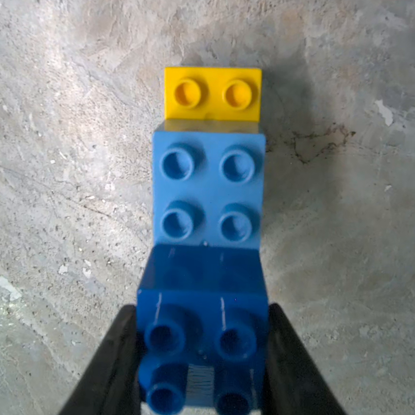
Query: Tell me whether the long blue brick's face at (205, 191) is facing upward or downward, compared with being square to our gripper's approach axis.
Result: upward
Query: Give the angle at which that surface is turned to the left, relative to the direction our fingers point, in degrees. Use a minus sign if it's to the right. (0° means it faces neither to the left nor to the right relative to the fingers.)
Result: 2
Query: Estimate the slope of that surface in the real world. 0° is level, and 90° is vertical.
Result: 10 degrees
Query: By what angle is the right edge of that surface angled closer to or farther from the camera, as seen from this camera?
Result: 1 degree closer to the camera
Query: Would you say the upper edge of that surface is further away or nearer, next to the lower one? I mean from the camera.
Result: nearer
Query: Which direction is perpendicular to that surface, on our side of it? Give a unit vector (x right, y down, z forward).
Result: x=-0.01, y=0.29, z=-0.96
